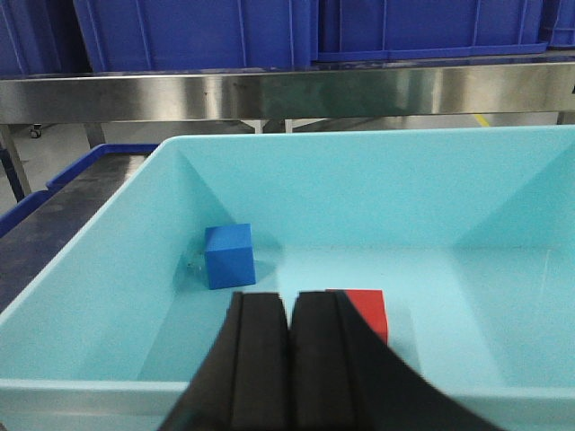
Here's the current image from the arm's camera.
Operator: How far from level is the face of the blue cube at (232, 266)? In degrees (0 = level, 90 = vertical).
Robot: 89 degrees
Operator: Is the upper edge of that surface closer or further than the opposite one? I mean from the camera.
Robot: closer
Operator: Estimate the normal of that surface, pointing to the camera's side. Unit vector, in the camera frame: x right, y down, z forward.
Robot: [0.11, 0.48, -0.87]
